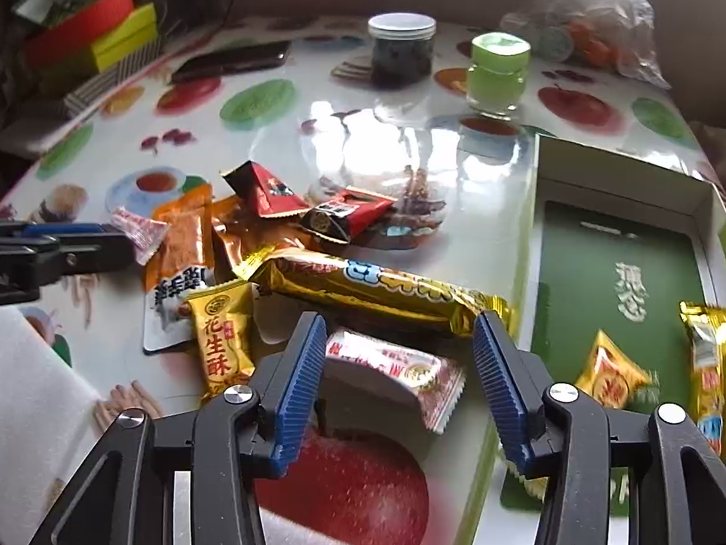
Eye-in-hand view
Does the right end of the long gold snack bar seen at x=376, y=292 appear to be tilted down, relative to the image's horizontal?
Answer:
yes
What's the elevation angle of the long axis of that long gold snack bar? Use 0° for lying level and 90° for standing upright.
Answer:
4°
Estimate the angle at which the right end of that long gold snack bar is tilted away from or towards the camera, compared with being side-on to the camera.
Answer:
7° towards
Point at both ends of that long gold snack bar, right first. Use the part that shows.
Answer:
x=507, y=318 and x=245, y=260
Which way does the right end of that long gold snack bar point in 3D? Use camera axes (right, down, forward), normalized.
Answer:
[0.97, 0.21, -0.15]
